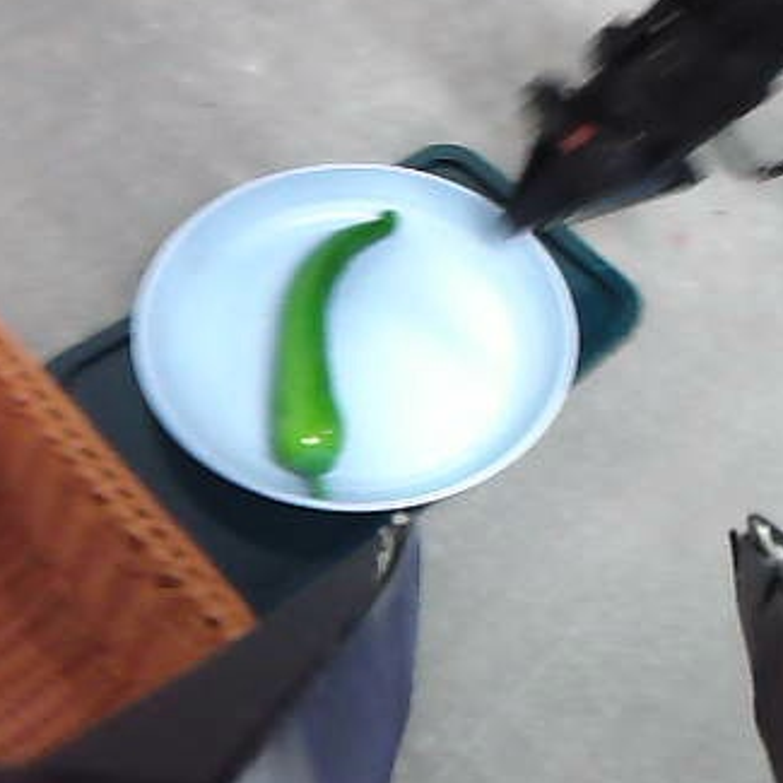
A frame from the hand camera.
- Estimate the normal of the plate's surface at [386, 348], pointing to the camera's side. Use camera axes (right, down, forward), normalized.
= [0.05, -0.53, -0.84]
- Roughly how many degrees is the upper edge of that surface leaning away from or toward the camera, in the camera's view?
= 35 degrees away from the camera
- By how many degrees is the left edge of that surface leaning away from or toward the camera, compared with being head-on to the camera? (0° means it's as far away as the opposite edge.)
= 3 degrees toward the camera
